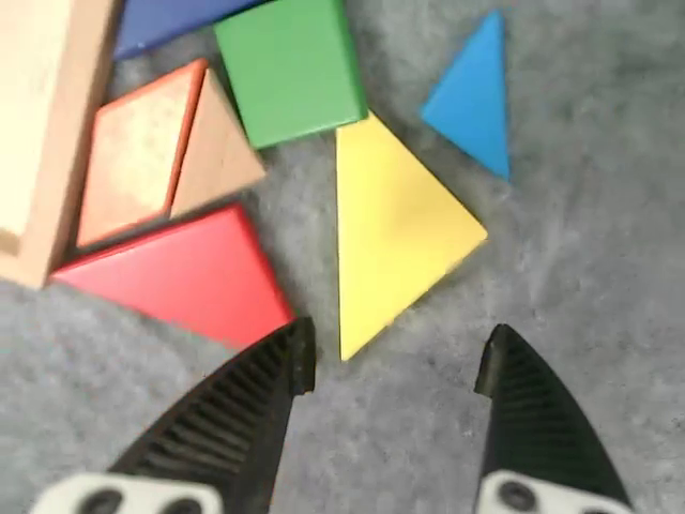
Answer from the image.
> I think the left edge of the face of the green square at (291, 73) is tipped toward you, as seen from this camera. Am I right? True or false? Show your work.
Normal (right, down, forward): (-0.16, 0.35, -0.92)
Result: false
